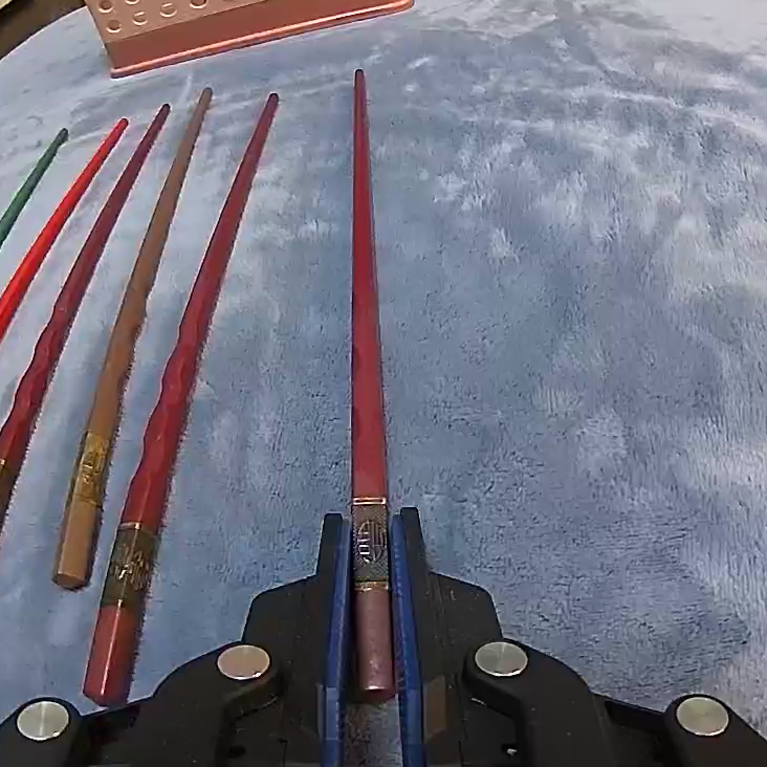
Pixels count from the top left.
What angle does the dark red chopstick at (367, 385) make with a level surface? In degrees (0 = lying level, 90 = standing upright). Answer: 1°
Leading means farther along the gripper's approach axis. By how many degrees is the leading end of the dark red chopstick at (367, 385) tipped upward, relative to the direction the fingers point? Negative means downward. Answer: 34
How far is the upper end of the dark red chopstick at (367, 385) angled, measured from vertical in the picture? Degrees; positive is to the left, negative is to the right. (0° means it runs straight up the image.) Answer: 1
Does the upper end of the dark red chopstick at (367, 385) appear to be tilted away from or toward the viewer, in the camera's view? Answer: away
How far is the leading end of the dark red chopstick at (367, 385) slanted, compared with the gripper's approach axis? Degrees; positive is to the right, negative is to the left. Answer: -2
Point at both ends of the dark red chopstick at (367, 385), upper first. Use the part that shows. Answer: (360, 69) and (376, 701)
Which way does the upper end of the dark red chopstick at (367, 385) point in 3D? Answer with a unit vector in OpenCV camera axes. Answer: x=-0.04, y=-0.76, z=0.65
